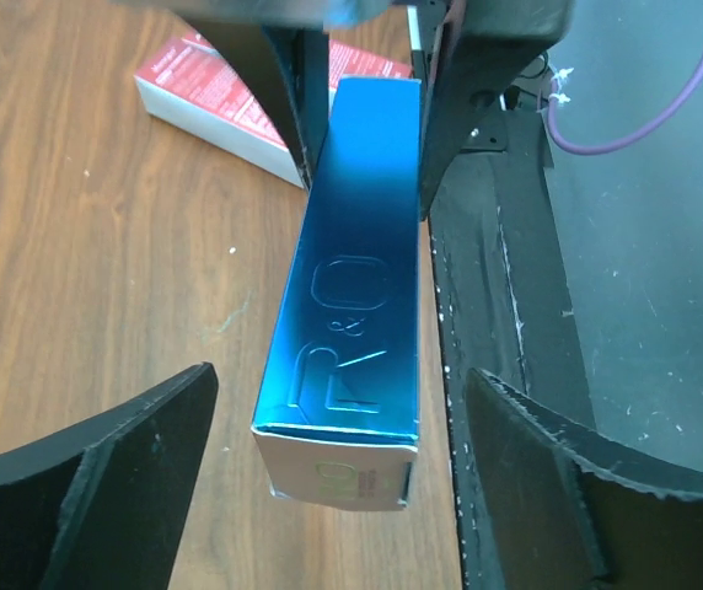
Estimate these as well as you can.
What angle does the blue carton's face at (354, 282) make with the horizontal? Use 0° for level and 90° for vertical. 20 deg
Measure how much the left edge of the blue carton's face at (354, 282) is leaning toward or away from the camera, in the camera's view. Away from the camera by 2 deg
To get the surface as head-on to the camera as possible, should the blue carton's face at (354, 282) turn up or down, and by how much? Turn it down by 43 deg
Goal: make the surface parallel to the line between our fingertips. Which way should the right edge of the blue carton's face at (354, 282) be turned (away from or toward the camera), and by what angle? Turn it away from the camera by 2 deg
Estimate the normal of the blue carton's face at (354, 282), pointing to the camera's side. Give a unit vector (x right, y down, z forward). [-0.03, -0.66, -0.75]
